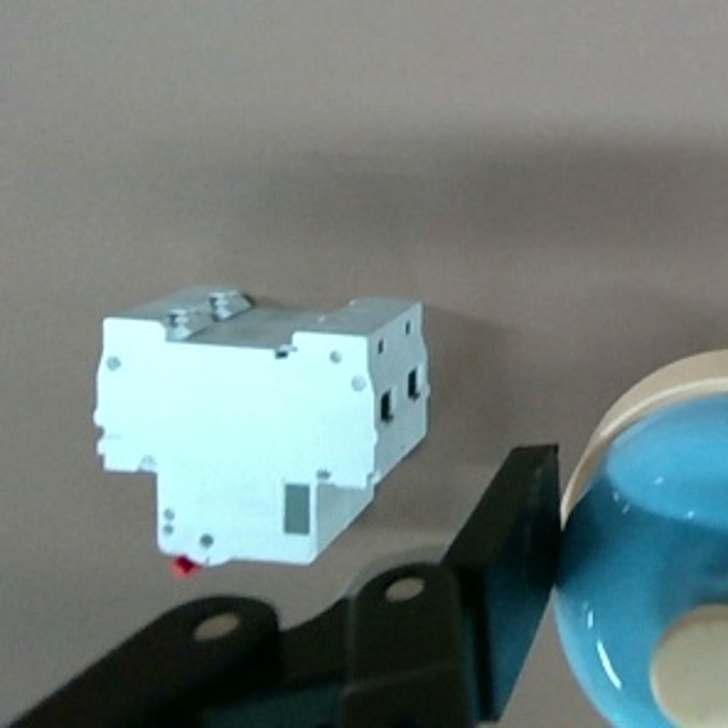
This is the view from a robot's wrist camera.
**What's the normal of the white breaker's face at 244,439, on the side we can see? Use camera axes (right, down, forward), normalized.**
[-0.42, 0.31, -0.85]

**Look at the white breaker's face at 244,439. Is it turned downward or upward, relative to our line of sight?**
Down

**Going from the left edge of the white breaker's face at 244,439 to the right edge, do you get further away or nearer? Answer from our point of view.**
Nearer

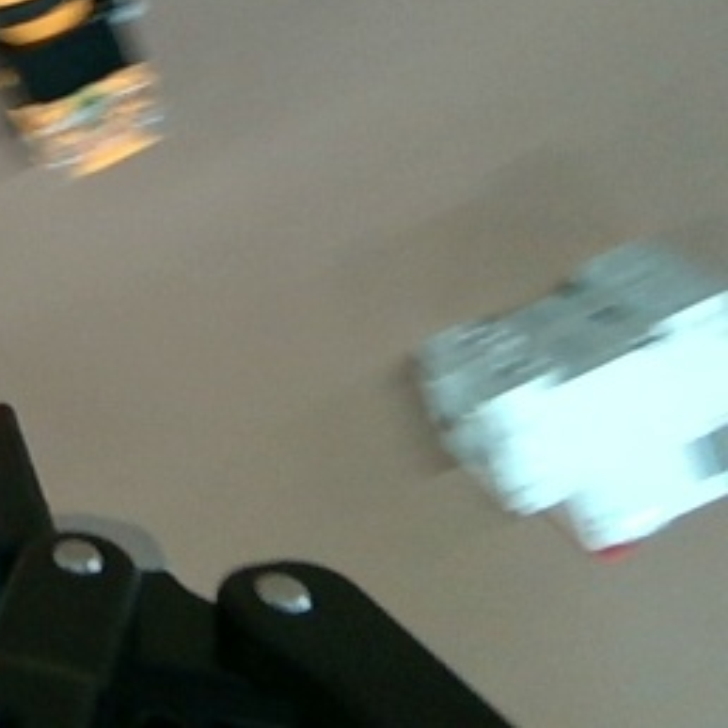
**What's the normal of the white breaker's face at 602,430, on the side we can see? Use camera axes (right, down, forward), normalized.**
[0.45, 0.47, -0.76]

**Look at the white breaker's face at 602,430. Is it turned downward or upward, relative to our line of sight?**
Down

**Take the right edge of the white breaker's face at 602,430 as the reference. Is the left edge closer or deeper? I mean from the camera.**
Closer

